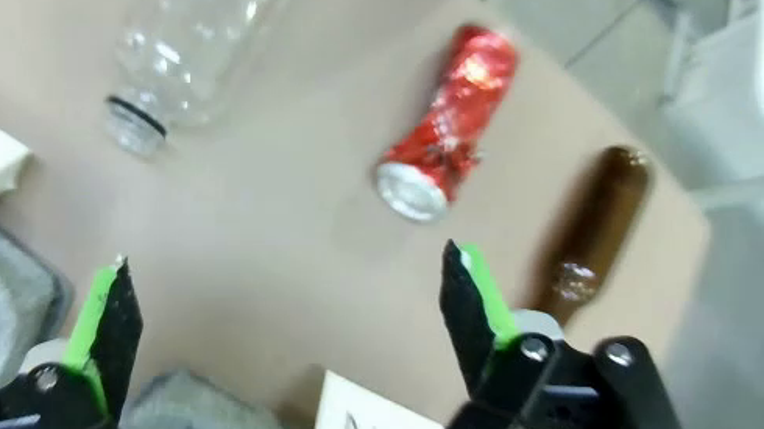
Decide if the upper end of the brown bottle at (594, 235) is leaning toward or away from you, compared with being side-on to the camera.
away
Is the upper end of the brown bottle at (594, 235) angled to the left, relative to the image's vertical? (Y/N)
N
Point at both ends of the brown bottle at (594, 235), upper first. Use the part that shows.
(634, 149) and (549, 318)
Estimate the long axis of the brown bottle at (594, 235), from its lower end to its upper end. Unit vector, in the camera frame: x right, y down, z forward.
(0.56, -0.80, 0.21)
